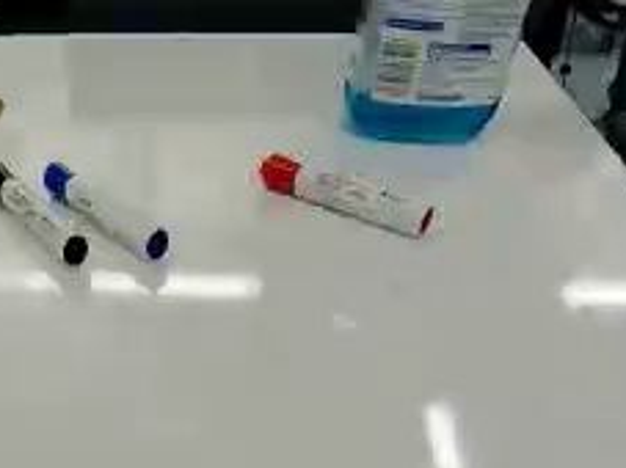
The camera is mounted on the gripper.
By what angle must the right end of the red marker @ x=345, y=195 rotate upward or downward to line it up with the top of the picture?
Turn it 18 deg up
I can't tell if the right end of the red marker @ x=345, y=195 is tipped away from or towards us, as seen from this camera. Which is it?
Towards
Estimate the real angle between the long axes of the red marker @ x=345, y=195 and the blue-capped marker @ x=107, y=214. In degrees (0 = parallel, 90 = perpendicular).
12 deg
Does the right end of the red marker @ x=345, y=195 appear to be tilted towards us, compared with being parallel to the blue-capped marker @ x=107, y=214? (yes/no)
No
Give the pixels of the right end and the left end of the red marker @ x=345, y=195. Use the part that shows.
x=432, y=224 and x=259, y=166
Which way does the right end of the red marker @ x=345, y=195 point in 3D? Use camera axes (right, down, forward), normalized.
x=0.85, y=0.31, z=-0.42
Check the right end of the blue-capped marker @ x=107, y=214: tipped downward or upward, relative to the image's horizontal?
Down
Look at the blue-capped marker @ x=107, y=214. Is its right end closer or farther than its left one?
Closer
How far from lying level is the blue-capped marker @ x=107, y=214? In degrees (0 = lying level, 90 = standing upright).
0 deg
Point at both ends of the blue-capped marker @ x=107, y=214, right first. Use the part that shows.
x=166, y=251 and x=43, y=174
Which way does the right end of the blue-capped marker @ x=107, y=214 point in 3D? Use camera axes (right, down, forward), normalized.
x=0.73, y=0.37, z=-0.58
